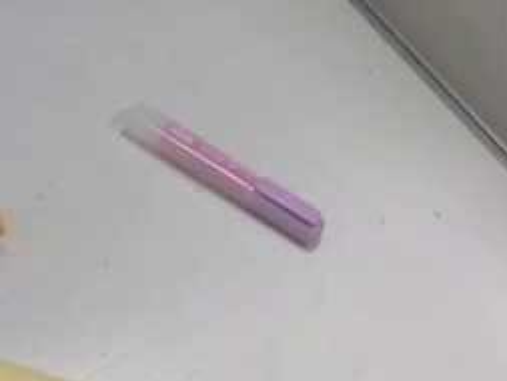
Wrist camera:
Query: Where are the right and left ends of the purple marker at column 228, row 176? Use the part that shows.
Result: column 322, row 233 and column 119, row 110
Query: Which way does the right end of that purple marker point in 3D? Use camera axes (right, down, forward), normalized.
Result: [0.85, 0.49, -0.20]
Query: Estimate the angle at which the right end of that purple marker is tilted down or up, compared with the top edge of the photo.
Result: Down by 31 deg
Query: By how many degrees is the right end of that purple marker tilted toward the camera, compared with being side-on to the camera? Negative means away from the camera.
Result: 13
